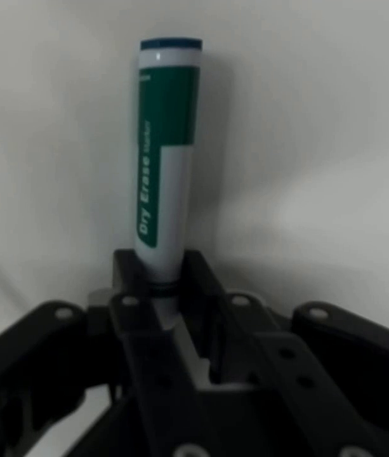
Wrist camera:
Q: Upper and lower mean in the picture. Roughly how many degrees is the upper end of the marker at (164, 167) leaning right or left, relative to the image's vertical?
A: right by 3 degrees
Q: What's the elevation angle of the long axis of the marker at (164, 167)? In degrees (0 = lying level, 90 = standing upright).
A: 3 degrees
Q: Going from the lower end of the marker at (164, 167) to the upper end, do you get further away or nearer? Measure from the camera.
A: nearer
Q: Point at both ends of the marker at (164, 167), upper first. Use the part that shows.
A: (170, 37) and (158, 287)
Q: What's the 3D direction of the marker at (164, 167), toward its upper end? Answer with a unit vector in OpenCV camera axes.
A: x=0.07, y=-0.95, z=-0.30
